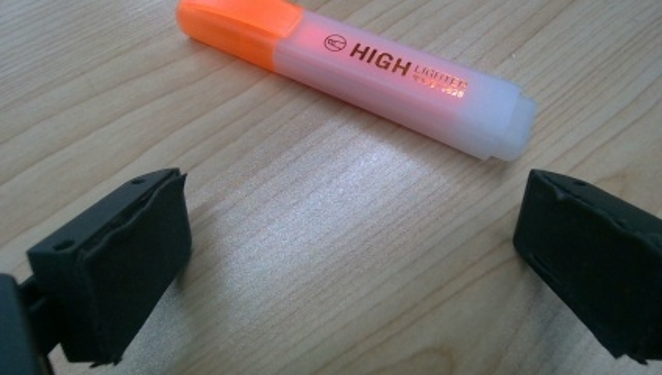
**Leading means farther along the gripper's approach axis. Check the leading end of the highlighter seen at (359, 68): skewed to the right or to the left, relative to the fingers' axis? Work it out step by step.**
Ends: left (178, 4); right (533, 132)
Axis, right to left (right, down, forward): (-0.91, -0.39, 0.16)
Fingers: (0.00, -0.32, 0.95)
Result: left

